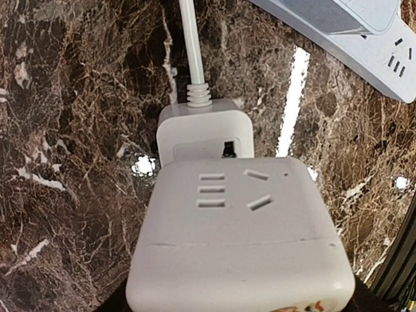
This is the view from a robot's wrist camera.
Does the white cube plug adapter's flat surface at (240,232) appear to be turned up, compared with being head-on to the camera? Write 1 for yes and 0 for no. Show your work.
Normal (right, down, forward): [-0.06, -0.85, -0.52]
Result: 1

